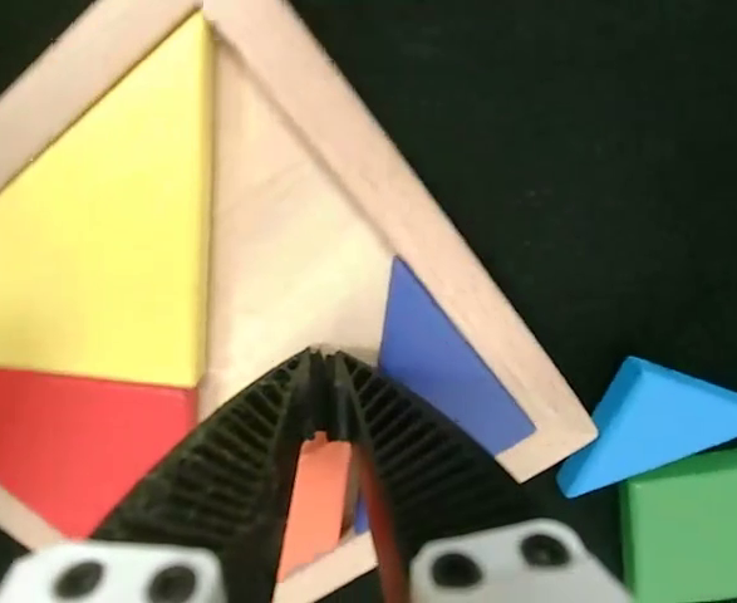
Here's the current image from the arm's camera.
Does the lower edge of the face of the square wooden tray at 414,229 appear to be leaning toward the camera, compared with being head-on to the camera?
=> No.
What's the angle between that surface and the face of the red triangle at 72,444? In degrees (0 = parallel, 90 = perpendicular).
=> 1 degree.
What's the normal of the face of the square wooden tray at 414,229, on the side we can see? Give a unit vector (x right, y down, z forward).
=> [-0.01, 0.38, -0.92]
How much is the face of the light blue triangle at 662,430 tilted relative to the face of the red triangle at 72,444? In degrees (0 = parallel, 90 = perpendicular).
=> 1 degree.
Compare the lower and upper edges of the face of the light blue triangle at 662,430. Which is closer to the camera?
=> Upper.
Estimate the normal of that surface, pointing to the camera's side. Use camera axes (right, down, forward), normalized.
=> [-0.01, 0.41, -0.91]
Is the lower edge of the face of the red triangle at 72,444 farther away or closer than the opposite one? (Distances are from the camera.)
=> Farther away.
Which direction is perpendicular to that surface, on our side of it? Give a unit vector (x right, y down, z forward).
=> [0.00, 0.40, -0.92]
